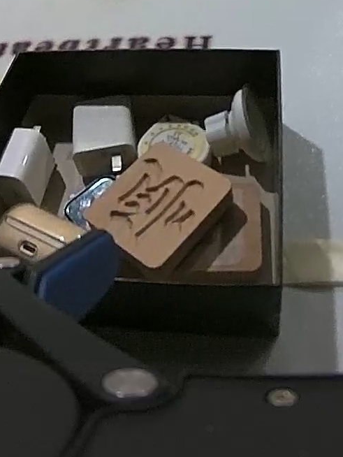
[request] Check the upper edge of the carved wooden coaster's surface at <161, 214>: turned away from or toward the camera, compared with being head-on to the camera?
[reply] Away from the camera
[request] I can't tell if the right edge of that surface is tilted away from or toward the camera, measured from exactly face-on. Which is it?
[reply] Toward the camera
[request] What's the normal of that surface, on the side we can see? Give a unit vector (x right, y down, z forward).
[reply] x=-0.16, y=-0.51, z=-0.84
